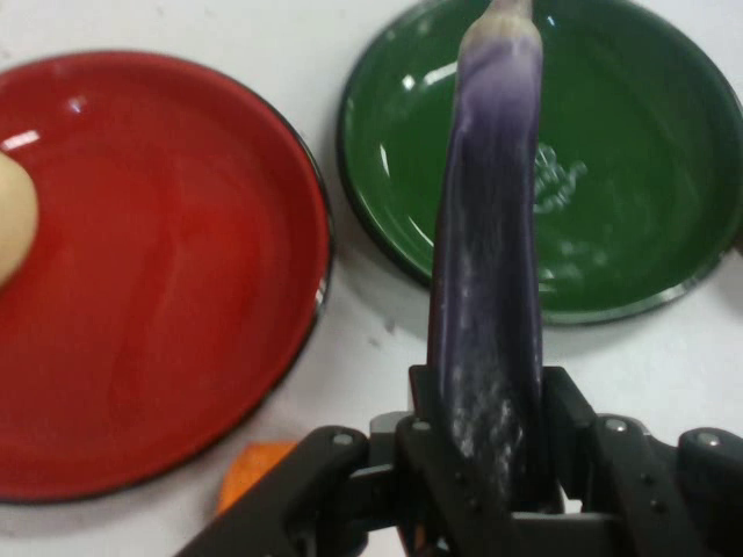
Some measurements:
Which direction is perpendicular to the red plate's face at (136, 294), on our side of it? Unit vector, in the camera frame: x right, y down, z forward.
[0.02, -0.37, -0.93]
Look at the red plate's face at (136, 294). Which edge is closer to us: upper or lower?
the lower edge
